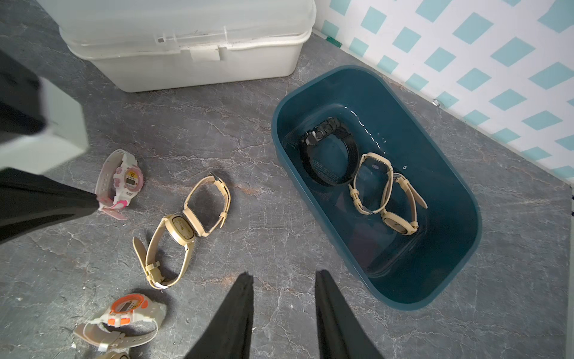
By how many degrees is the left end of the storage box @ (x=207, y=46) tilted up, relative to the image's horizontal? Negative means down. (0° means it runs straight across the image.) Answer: -4
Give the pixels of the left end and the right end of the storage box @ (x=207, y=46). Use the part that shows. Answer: (x=65, y=56) and (x=315, y=38)
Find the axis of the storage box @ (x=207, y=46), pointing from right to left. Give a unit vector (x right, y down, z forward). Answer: x=-0.96, y=0.18, z=-0.20
